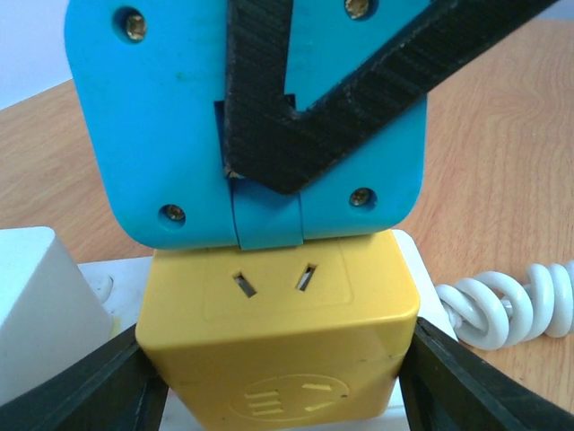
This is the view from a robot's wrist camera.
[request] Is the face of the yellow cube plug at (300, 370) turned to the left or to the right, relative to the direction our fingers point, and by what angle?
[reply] to the right by 6°
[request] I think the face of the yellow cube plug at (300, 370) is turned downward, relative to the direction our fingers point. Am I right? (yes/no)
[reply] yes
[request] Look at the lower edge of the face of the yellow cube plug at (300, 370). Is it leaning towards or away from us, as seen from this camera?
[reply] away from us
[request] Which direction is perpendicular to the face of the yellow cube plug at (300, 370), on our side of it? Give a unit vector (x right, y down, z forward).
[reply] [0.08, 0.66, -0.74]
